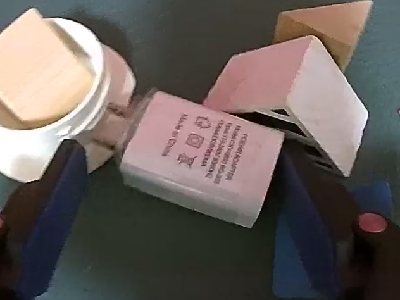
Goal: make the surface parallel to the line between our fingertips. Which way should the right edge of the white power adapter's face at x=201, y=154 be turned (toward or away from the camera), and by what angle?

Turn it 3° away from the camera.

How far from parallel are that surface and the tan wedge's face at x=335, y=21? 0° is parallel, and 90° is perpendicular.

4°.

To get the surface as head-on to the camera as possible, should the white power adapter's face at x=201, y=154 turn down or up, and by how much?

Turn it 17° down.

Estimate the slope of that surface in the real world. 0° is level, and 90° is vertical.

7°.

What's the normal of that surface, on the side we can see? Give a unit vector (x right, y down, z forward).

(0.01, -0.30, -0.95)

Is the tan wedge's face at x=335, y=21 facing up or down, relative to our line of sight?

Up.

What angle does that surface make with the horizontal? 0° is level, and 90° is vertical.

4°.

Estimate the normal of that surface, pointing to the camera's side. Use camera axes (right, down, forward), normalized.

(-0.04, -0.34, -0.94)

